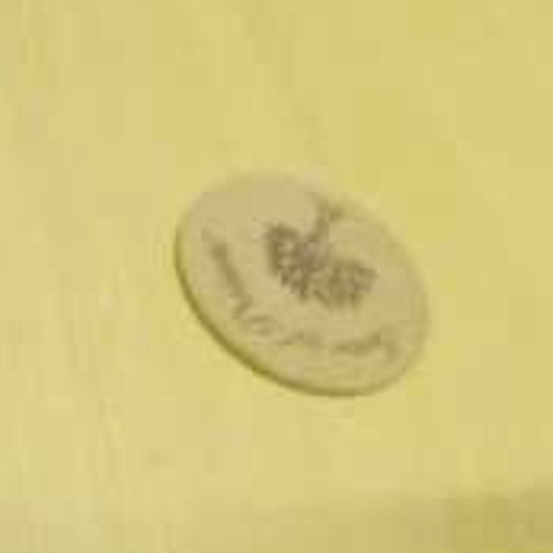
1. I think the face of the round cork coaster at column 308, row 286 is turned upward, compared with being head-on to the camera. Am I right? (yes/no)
Yes
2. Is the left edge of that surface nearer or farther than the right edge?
Nearer
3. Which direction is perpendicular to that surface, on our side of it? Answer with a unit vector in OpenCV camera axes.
[0.41, -0.57, -0.71]
